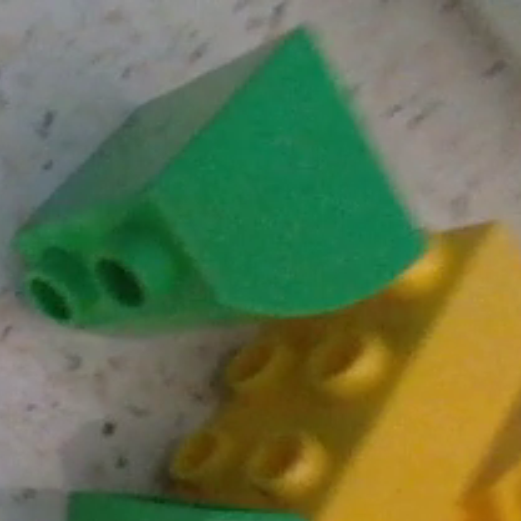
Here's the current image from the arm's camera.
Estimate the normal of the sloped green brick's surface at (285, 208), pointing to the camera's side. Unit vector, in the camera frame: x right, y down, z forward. [0.65, -0.12, -0.75]
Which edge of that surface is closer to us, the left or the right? The left edge
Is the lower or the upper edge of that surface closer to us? The lower edge
